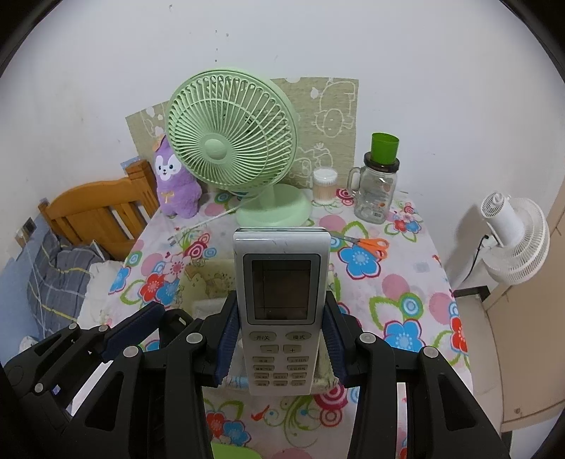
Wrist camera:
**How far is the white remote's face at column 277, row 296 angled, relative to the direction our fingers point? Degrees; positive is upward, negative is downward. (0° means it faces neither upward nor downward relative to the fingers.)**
-2

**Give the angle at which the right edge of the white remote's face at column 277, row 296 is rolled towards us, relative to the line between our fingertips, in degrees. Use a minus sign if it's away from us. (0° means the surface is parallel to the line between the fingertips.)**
-1

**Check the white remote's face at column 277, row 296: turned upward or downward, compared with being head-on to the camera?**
Downward

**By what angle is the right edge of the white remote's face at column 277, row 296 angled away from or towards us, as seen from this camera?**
0 degrees

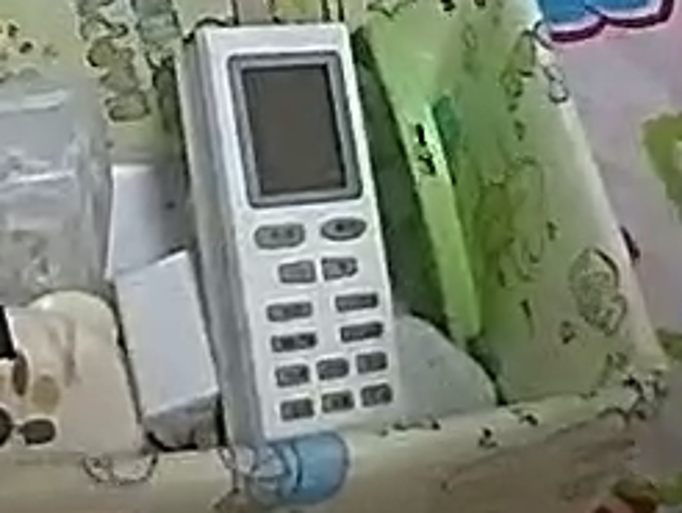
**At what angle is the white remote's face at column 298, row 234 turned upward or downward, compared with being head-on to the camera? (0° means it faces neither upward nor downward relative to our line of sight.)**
Upward by 13 degrees

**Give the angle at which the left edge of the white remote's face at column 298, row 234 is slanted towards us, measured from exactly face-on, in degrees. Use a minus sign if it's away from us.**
27

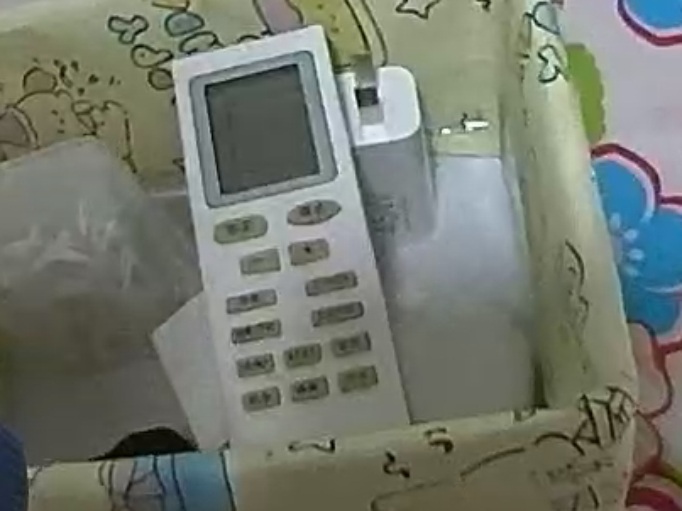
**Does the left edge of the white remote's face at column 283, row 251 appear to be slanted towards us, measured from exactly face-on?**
Nope

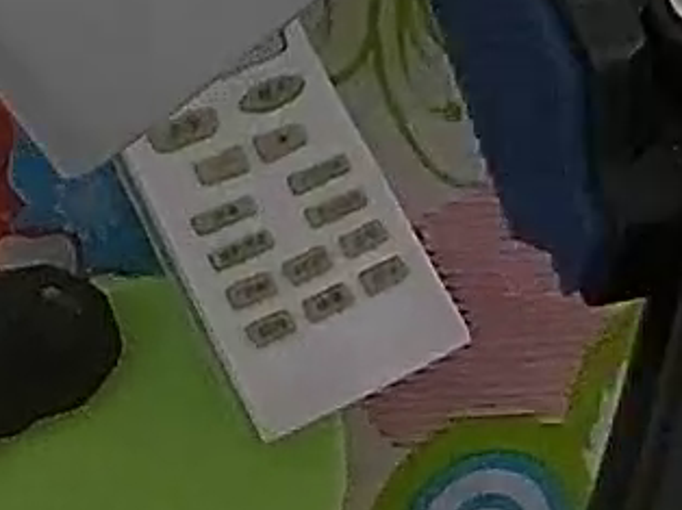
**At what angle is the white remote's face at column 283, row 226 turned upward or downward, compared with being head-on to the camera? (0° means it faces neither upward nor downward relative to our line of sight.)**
Upward by 11 degrees

